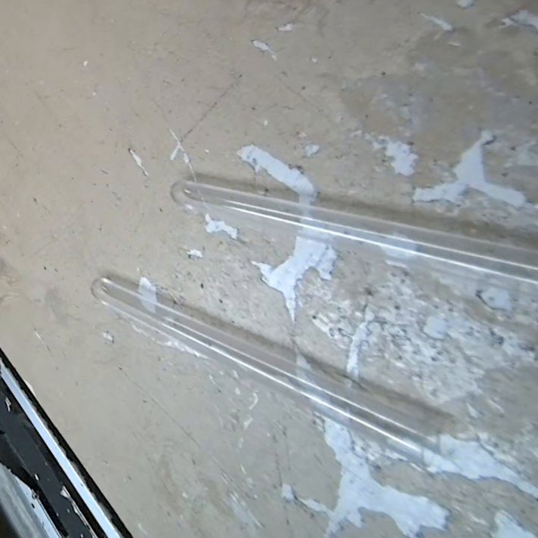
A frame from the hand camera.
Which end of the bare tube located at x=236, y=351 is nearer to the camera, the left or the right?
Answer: right
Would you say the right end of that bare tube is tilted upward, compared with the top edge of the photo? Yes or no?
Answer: no
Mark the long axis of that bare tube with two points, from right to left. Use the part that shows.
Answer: x=440, y=446 and x=93, y=286
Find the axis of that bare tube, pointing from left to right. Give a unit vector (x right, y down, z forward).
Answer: (0.90, 0.23, -0.38)
